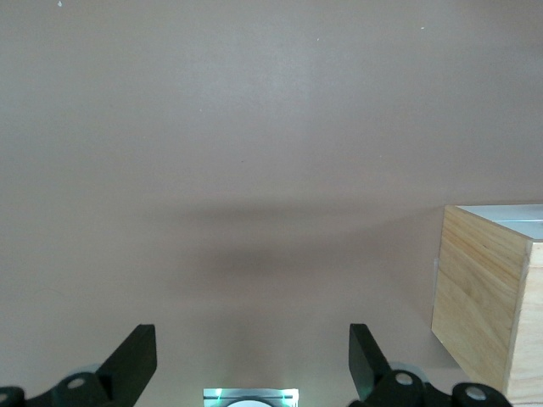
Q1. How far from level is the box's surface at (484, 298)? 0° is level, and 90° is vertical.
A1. 90°

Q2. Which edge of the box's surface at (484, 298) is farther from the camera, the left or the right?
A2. Left

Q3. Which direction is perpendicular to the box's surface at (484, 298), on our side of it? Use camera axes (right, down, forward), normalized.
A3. [-1.00, -0.01, -0.01]

